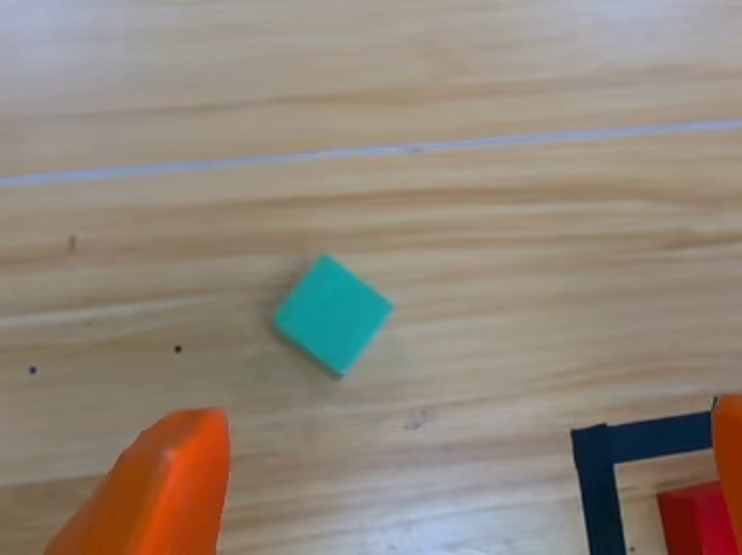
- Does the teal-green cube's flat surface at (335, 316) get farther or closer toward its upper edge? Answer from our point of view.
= Farther.
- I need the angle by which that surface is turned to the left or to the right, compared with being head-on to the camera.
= To the right by 3°.
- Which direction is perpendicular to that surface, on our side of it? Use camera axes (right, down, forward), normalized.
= x=0.10, y=-0.22, z=-0.97
